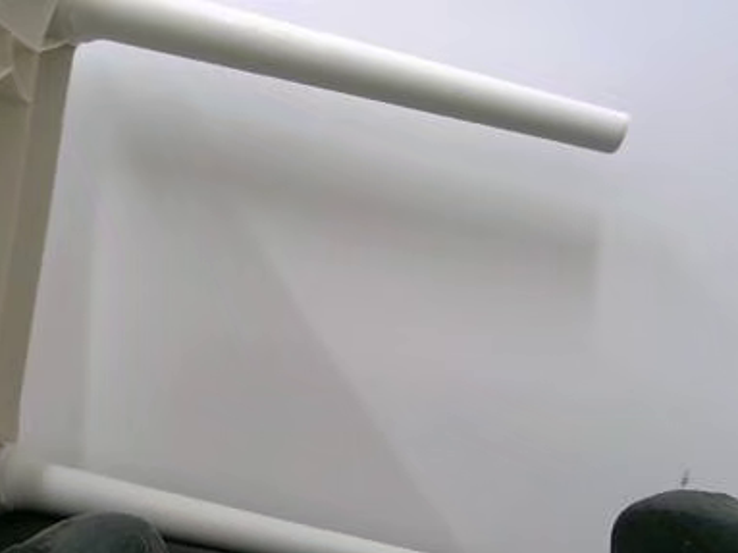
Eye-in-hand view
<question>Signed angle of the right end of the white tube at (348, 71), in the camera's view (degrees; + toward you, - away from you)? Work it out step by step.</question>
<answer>Ends: right (625, 131); left (58, 9)
Axis, left to right (right, down, forward): (0.97, 0.18, 0.14)
Result: -4</answer>
